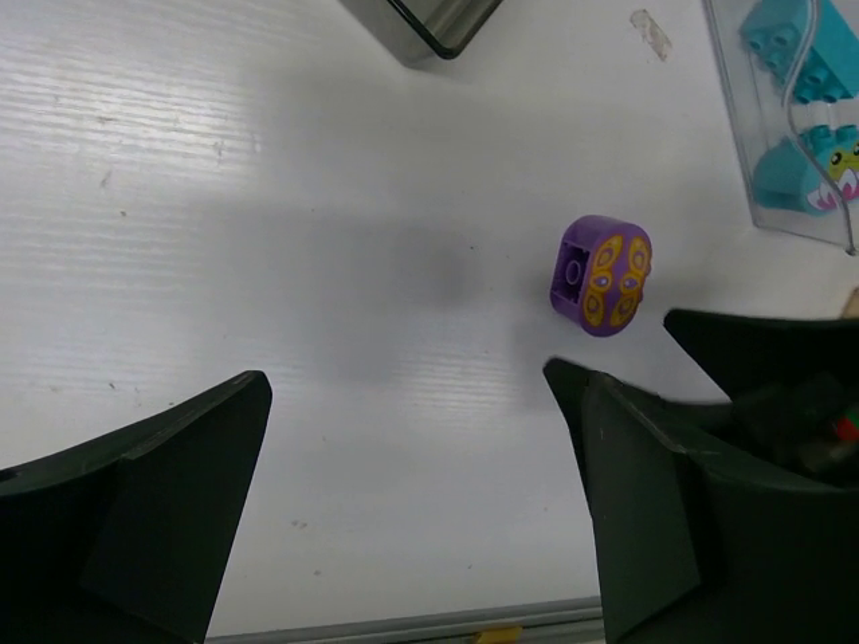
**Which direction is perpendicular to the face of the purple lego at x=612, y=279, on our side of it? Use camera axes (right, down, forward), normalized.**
[0.26, 0.32, -0.91]

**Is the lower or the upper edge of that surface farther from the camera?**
the lower edge

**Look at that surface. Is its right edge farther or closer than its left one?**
farther

